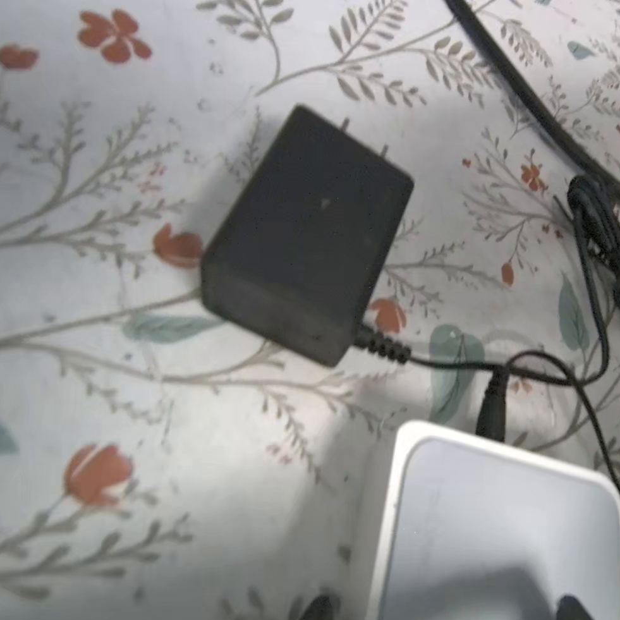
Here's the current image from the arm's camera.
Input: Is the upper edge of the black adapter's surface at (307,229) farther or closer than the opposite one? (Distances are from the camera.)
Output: Farther.
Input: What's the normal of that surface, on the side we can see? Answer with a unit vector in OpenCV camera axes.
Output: [0.17, -0.42, -0.89]
